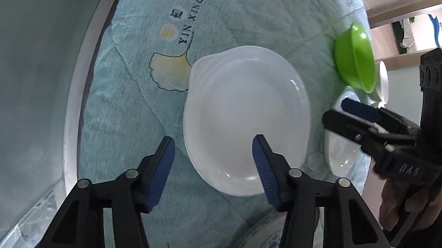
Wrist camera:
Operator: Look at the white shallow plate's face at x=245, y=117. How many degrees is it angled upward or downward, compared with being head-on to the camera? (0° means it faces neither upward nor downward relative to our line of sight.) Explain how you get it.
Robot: Normal (right, down, forward): (0.39, 0.13, -0.91)
Result: down by 6°
